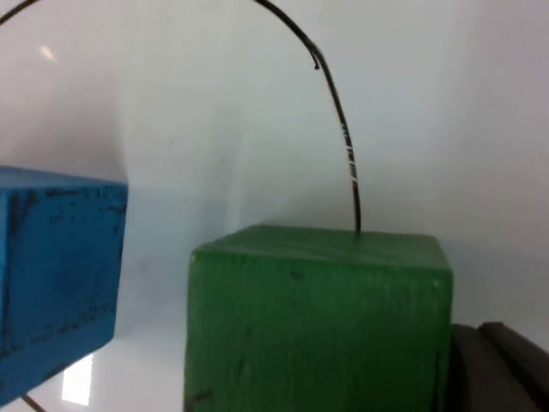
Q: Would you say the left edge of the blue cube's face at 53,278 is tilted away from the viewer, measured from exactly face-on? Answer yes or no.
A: No.
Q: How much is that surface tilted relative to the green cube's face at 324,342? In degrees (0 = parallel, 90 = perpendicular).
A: 87 degrees.
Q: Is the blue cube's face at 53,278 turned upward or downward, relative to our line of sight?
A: Down.
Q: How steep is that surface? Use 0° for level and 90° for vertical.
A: 90 degrees.
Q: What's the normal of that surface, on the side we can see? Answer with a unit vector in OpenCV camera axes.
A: (0.97, 0.11, -0.22)
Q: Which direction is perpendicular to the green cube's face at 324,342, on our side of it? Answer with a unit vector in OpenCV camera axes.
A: (-0.17, 0.00, -0.99)
